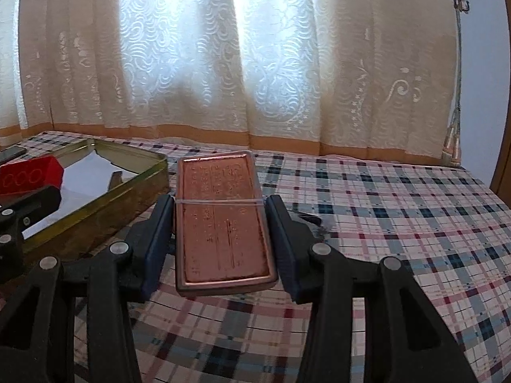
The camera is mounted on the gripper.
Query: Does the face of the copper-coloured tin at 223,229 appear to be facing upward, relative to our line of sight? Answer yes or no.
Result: Yes
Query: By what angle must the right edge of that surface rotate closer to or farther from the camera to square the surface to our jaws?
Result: Turn it farther from the camera by 3 degrees
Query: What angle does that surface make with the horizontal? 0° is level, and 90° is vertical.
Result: 28 degrees
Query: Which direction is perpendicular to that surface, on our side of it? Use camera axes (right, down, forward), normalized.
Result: x=0.06, y=-0.52, z=-0.85
